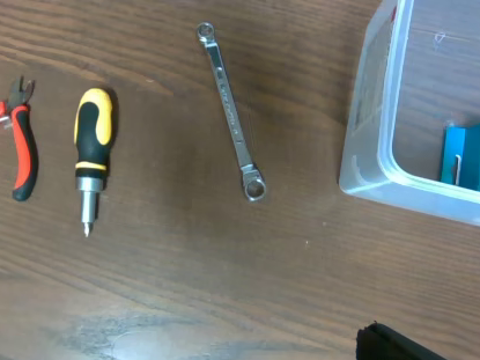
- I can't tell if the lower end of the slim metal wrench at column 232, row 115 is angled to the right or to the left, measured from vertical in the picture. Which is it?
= Right.
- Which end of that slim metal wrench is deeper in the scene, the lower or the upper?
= Upper.
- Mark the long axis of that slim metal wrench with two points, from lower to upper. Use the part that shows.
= column 257, row 200 and column 204, row 21
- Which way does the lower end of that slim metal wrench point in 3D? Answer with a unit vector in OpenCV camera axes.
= x=0.27, y=0.95, z=-0.16
